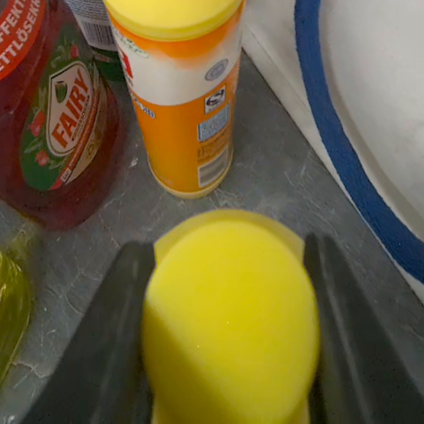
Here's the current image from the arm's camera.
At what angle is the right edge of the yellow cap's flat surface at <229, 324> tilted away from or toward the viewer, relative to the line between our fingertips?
1° away.
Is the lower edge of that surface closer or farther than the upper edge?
Closer.
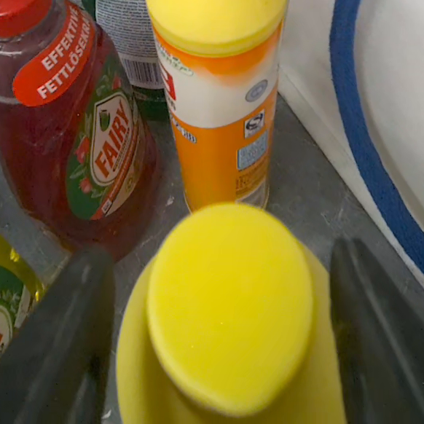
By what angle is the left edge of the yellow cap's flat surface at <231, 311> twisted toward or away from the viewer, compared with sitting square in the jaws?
3° away.
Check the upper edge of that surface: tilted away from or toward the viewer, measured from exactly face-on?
Away.
